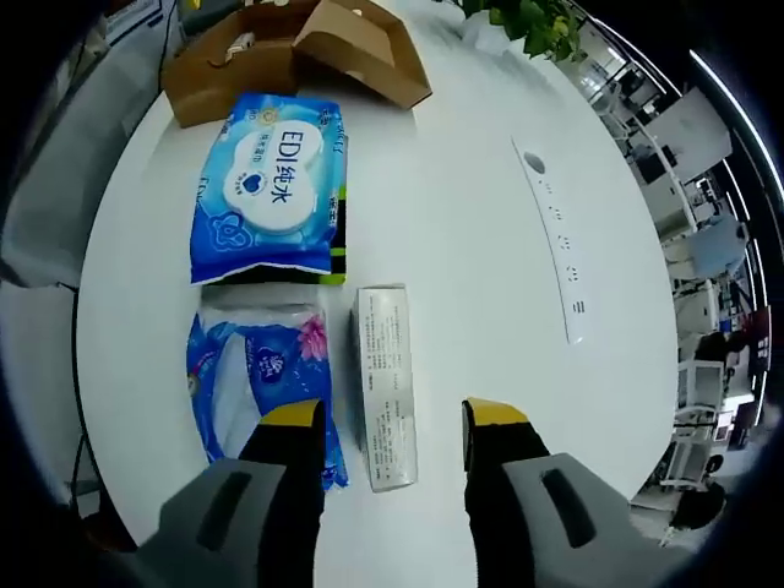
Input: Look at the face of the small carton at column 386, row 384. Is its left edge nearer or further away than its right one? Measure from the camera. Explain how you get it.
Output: Normal (right, down, forward): x=0.24, y=-0.23, z=-0.94
Result: Nearer.
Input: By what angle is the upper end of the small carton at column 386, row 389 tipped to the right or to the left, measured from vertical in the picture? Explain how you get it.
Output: Ends: upper column 378, row 286; lower column 396, row 490
Result: 5 deg left.
